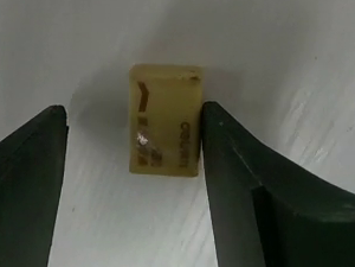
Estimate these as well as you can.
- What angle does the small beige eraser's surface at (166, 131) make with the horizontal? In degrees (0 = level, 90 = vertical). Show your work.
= Normal (right, down, forward): (-0.07, 0.38, -0.92)
Up: (-0.06, 0.38, -0.92)
Result: 1°
